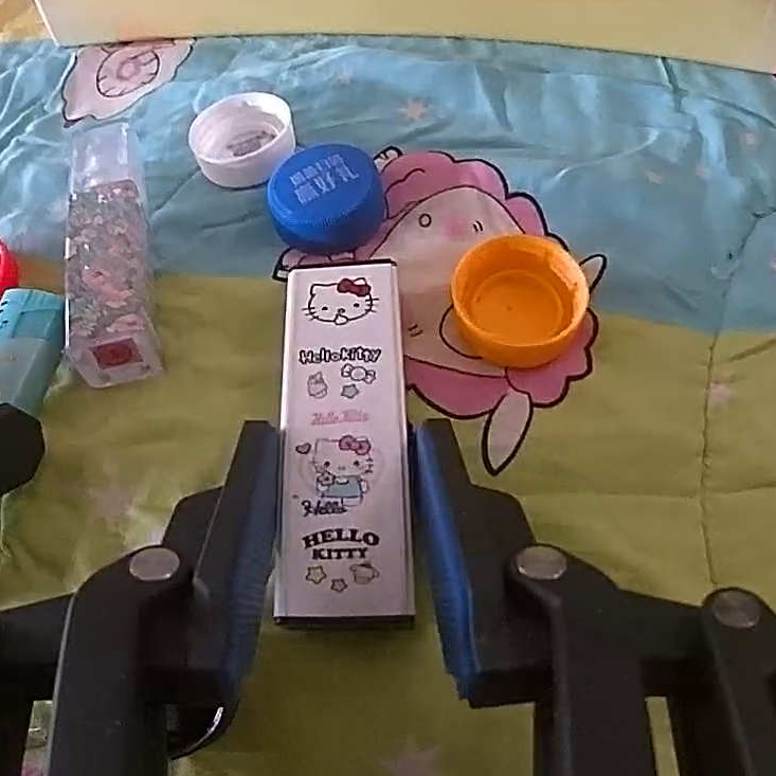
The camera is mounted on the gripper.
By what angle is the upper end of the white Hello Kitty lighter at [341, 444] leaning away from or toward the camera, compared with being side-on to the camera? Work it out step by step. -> Ends: upper [339, 261]; lower [342, 625]
Axis, lower to upper (right, down, forward): x=-0.04, y=-0.91, z=0.42
Result: 21 deg away from the camera
